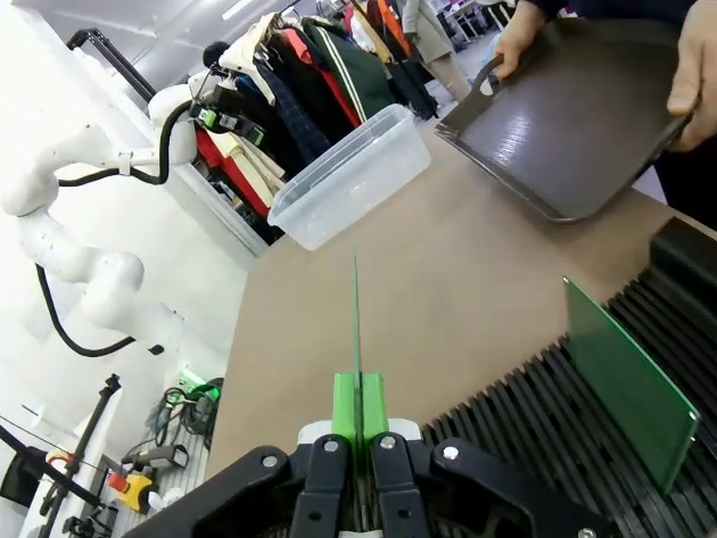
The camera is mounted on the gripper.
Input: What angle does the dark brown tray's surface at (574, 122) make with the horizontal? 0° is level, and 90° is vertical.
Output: 16 degrees
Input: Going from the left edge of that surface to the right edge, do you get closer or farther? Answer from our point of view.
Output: closer
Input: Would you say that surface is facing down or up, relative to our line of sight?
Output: up
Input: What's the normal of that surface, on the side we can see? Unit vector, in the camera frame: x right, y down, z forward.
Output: [-0.78, -0.49, -0.40]
